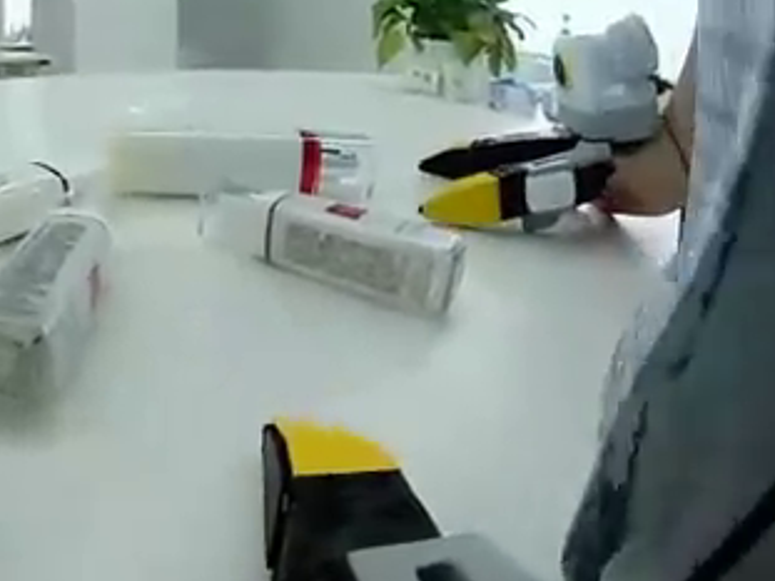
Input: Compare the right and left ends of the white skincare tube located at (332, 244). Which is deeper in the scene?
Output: The left end.
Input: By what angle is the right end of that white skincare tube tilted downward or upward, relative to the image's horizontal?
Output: 15° downward.
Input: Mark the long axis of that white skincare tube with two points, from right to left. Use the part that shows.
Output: (460, 279) and (202, 209)
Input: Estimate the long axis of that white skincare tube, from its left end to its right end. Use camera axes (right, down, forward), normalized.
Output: (0.93, 0.28, -0.25)
